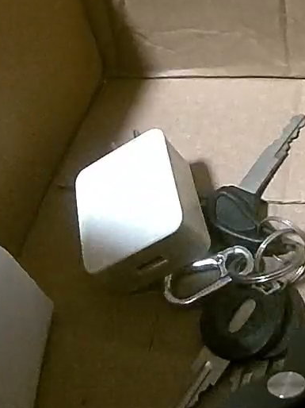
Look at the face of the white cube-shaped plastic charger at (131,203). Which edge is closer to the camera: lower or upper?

Lower

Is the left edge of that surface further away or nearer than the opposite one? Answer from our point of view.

Further away

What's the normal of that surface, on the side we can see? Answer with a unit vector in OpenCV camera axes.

[-0.48, -0.43, -0.76]

